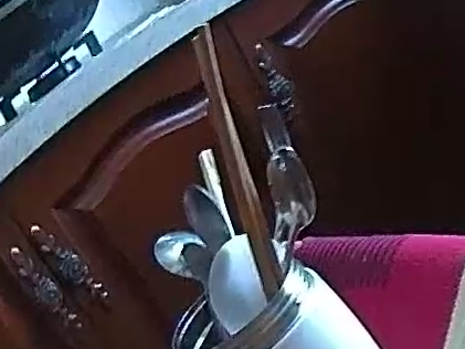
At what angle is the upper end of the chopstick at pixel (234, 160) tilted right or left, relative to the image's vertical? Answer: 16° left
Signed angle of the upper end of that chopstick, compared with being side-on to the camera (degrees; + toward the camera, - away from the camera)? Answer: 8
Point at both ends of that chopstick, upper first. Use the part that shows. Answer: (198, 25) and (277, 295)
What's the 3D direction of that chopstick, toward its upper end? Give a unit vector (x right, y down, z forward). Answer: x=-0.33, y=-0.93, z=-0.14
